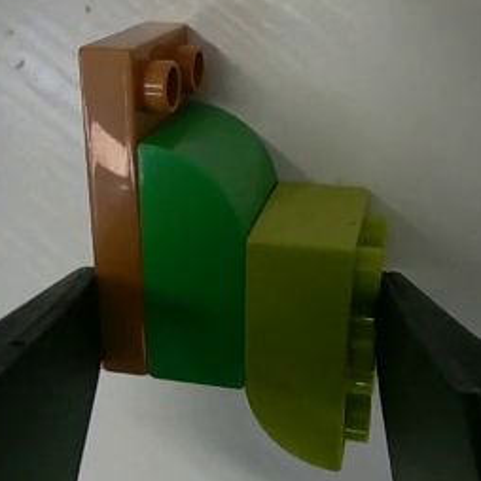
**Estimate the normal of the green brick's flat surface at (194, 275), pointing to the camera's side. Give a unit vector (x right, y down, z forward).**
[-0.24, 0.38, -0.89]

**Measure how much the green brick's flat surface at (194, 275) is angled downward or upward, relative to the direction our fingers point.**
Upward by 31°

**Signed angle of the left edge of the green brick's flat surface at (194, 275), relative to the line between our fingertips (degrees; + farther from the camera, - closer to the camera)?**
12

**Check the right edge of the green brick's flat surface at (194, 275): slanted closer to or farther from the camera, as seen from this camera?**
Closer to the camera

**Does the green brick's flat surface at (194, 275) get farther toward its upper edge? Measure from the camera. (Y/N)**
N

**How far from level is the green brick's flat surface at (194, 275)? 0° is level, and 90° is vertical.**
1°

